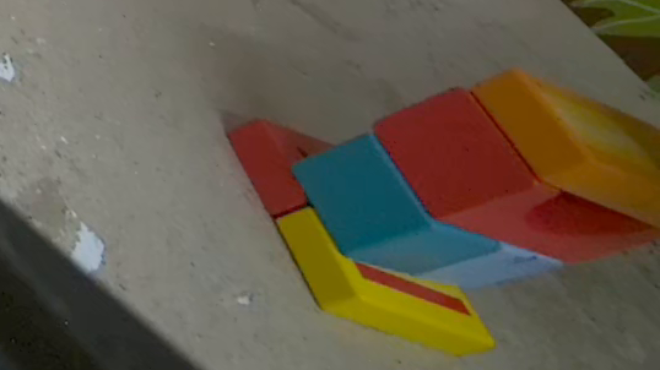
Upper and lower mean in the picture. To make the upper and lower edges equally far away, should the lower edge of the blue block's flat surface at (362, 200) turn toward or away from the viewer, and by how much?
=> Turn it away from the viewer by 7 degrees
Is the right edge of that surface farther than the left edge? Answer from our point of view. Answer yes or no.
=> No
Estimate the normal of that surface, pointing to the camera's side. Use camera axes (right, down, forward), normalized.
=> [-0.55, -0.11, -0.83]
